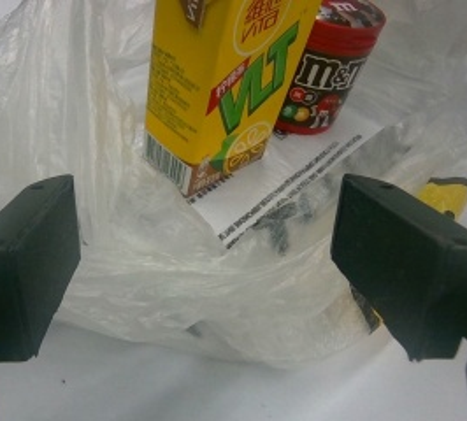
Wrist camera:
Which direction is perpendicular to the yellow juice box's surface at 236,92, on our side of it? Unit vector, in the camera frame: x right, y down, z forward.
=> [0.69, 0.62, -0.36]
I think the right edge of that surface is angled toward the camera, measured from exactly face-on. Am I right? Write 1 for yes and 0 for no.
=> 0
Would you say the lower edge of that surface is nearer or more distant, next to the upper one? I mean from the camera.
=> More distant.
